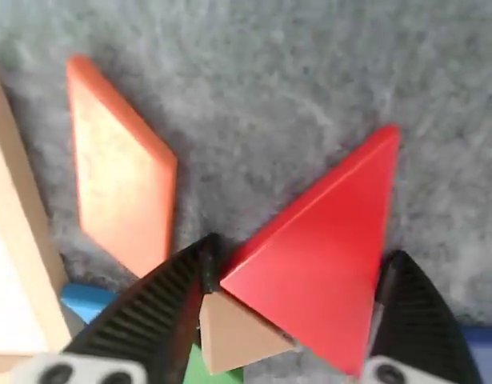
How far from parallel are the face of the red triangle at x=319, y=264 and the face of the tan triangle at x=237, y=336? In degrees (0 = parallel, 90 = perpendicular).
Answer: 7 degrees
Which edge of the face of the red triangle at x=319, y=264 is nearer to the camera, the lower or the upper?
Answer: the upper edge
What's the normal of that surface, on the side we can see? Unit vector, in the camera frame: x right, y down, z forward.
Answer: x=0.02, y=0.41, z=-0.91
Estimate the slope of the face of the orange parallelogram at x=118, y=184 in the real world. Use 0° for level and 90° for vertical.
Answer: 2 degrees
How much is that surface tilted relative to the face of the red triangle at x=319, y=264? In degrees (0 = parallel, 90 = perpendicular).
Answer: 7 degrees
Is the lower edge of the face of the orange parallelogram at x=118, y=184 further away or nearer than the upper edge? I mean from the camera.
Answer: further away
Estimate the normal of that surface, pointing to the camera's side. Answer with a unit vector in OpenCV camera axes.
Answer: x=-0.04, y=0.50, z=-0.87
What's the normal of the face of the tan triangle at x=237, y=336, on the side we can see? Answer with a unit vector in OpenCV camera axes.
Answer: x=0.15, y=0.41, z=-0.90
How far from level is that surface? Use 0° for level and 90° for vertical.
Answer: 10 degrees
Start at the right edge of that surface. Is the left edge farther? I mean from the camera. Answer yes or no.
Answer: no
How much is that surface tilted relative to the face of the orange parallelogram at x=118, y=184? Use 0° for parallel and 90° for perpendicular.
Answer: 12 degrees
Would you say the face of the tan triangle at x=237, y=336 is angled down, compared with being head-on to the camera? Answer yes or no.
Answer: yes
